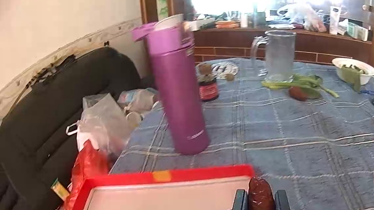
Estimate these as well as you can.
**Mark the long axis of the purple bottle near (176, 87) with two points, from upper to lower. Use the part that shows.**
(166, 18) and (193, 154)

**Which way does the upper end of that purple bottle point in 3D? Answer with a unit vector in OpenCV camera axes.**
(-0.19, -0.86, -0.46)

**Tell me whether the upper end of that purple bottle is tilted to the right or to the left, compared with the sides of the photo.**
Left.

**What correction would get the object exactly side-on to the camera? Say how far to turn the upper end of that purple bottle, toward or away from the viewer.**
Turn it 25° away from the viewer.

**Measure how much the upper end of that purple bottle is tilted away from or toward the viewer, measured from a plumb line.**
1° toward.

